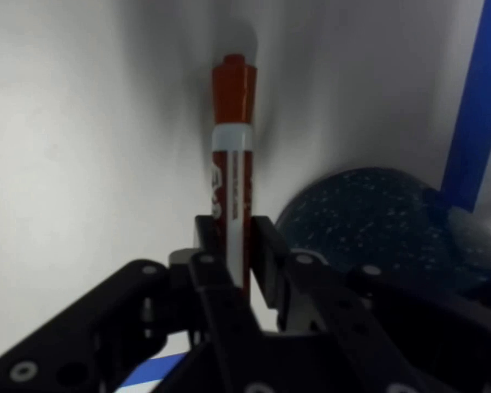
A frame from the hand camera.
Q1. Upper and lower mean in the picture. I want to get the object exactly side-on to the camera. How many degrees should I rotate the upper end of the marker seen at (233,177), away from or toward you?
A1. Turn it toward me by 4 deg

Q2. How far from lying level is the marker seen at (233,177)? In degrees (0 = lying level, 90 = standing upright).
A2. 33 deg

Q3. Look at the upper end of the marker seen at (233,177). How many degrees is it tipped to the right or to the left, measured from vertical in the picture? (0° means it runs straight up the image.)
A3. Left by 1 deg

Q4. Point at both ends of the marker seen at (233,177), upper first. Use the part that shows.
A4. (231,54) and (236,297)

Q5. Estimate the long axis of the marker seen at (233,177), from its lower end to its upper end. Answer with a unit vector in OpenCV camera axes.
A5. x=-0.02, y=-1.00, z=0.02

